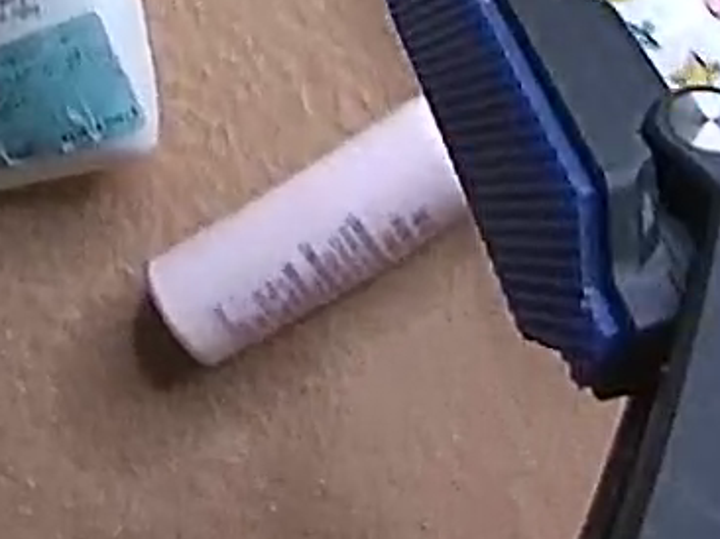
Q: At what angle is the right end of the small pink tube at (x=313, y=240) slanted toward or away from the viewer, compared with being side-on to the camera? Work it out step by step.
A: Ends: right (x=455, y=145); left (x=167, y=327)
Axis, left to right (right, down, forward): [0.83, -0.55, -0.08]
Result: Toward the viewer by 6°
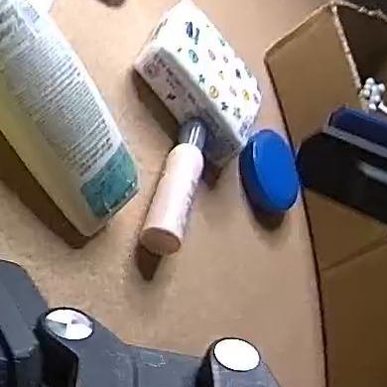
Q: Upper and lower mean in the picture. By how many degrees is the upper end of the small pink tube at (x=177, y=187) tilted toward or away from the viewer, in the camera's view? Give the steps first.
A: Ends: upper (x=196, y=120); lower (x=155, y=254)
Axis, lower to upper (right, down, forward): [0.20, -0.73, 0.65]
Result: Away from the viewer by 41°
